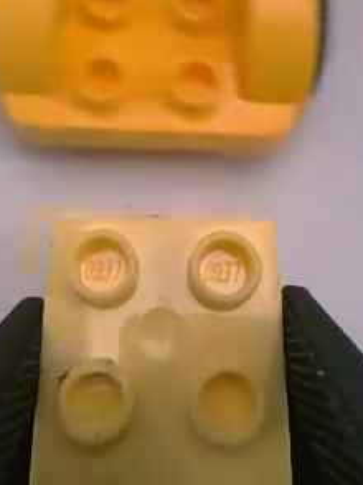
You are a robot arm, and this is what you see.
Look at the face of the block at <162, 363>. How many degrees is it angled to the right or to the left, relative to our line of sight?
To the right by 1°
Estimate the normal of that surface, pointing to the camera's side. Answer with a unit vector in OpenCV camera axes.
(0.04, -0.17, -0.99)
